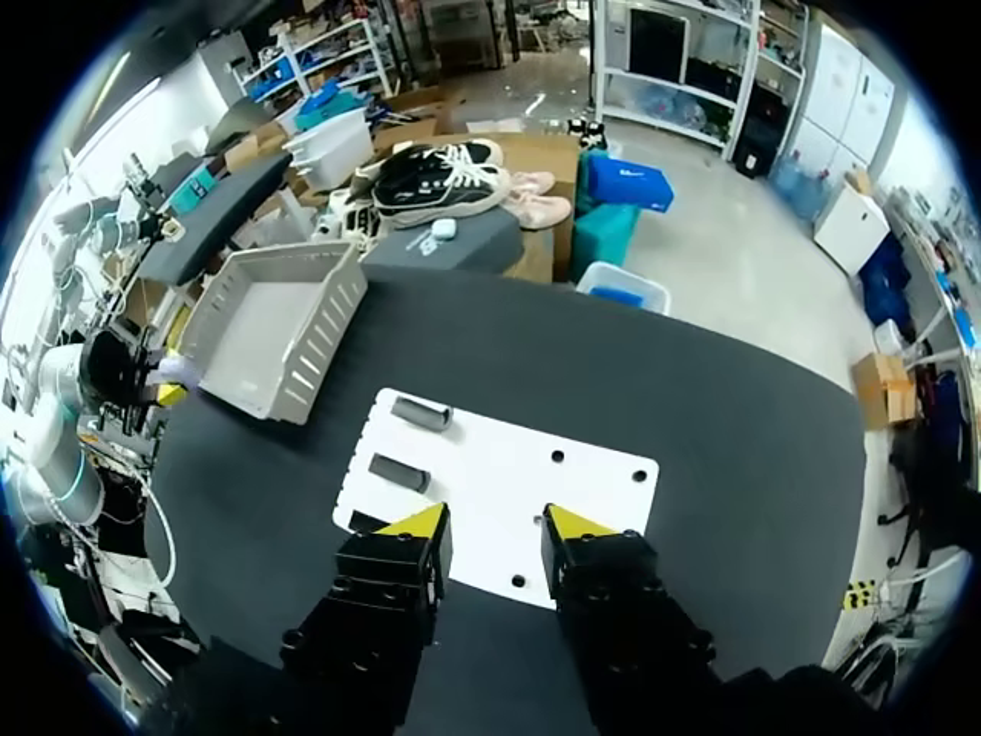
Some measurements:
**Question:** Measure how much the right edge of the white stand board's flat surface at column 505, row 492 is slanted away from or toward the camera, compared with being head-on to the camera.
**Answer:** 5 degrees toward the camera.

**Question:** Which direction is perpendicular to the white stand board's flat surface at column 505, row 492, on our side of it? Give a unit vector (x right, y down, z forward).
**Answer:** x=-0.13, y=-0.43, z=-0.89

